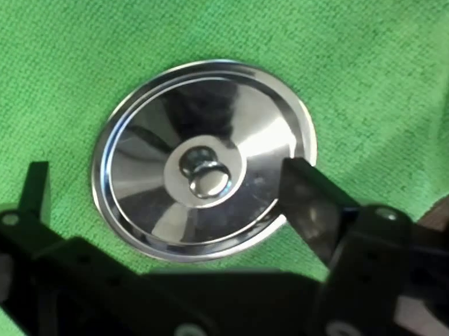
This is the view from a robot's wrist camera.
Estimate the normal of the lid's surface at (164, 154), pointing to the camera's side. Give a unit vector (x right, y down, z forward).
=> x=0.29, y=0.43, z=-0.86
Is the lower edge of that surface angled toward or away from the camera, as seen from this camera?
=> away
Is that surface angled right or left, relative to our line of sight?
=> right
